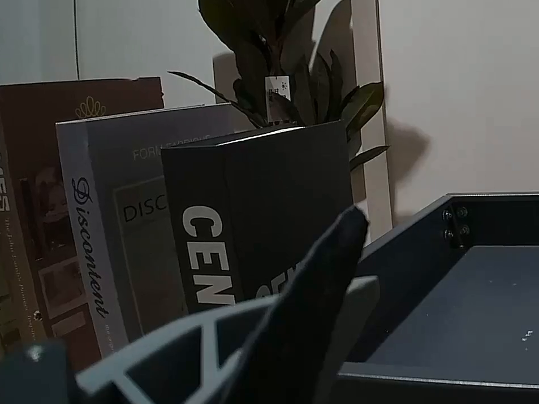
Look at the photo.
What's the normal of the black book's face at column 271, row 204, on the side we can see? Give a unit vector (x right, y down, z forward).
[0.82, 0.00, -0.57]
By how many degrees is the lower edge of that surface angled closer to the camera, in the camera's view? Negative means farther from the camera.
0
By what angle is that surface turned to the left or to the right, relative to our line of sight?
55 deg to the right.
